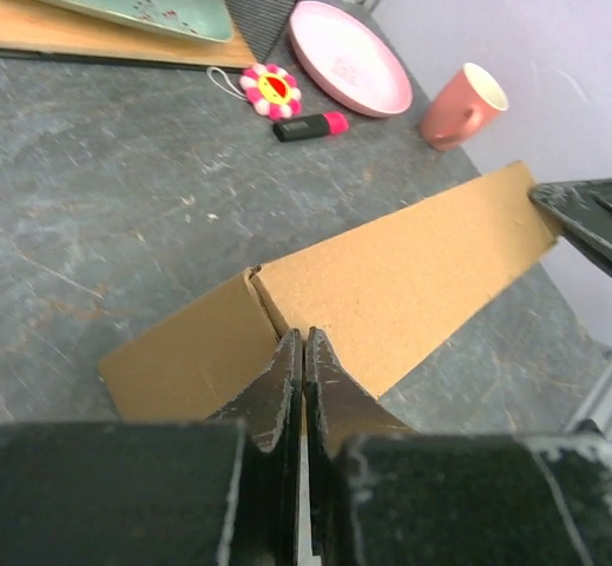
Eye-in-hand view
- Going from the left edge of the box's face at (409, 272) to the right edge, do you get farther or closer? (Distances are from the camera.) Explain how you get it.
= Normal (right, down, forward): (0.55, -0.39, -0.74)
Result: farther
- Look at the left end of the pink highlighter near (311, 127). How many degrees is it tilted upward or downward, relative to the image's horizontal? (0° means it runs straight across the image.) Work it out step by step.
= Ends: left (274, 133); right (348, 121)
Result: downward by 9°
